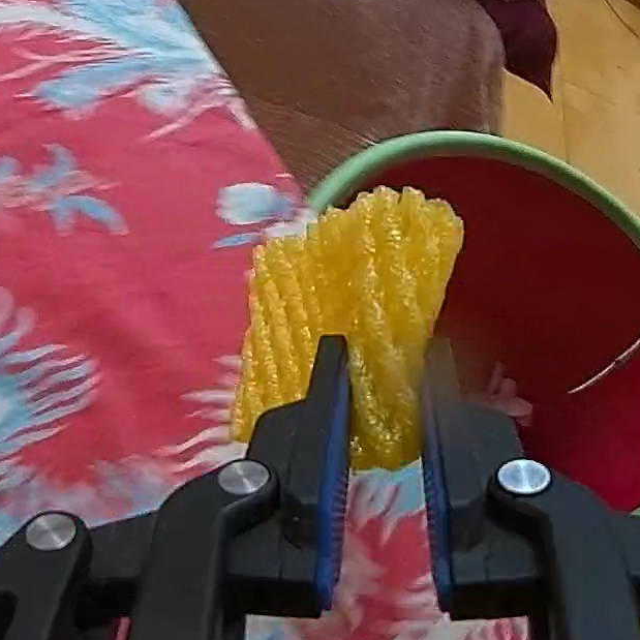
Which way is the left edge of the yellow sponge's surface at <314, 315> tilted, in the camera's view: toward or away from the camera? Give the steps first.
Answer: Normal (right, down, forward): (-0.65, -0.22, -0.73)
Result: away from the camera
